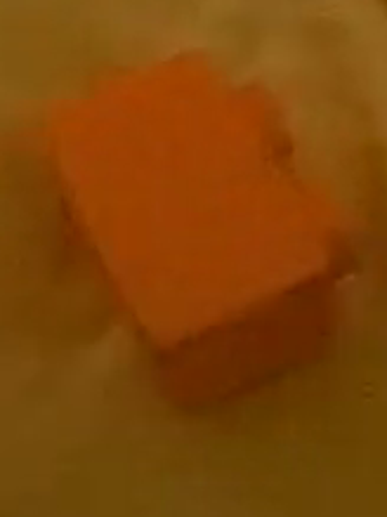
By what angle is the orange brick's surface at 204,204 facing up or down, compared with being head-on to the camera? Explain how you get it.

Normal (right, down, forward): x=-0.12, y=-0.46, z=-0.88
Result: Up by 29 degrees

